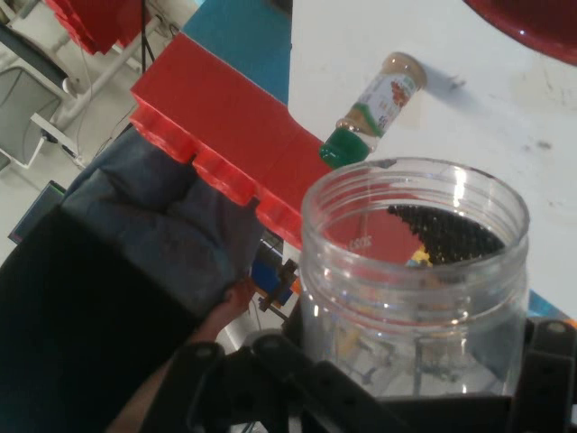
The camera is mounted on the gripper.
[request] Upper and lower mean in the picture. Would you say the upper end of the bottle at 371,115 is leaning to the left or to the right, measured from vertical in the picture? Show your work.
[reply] Ends: upper 413,58; lower 332,168
Result: To the right.
